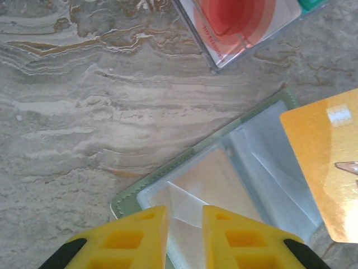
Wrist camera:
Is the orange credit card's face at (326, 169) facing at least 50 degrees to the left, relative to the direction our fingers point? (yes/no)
No.

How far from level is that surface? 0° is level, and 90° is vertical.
65 degrees.

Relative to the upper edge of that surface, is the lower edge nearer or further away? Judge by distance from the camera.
Further away.

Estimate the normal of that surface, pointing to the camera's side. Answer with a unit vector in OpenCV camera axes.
(-0.58, 0.32, -0.75)

